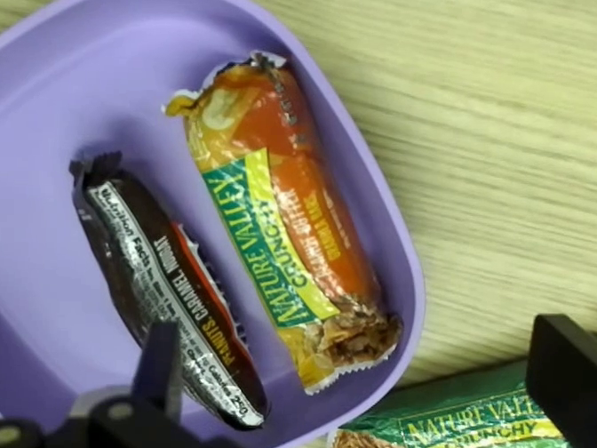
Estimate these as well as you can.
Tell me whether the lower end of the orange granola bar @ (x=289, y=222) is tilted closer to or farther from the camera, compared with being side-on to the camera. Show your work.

Ends: lower (x=357, y=374); upper (x=219, y=68)
Axis, upper to lower (right, down, forward): [0.38, 0.86, 0.34]
Result: farther

